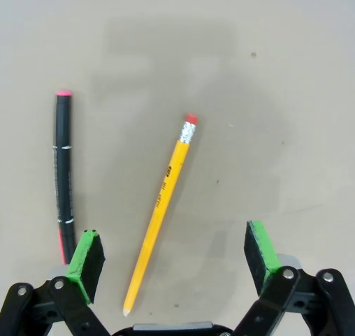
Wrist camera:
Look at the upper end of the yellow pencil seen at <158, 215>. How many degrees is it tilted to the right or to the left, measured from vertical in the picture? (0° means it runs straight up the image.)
Right by 19°.

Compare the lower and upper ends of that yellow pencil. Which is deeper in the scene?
Lower.

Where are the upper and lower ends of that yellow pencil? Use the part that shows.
<192, 114> and <124, 315>

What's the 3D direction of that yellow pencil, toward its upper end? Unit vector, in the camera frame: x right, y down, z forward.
(0.31, -0.91, -0.29)

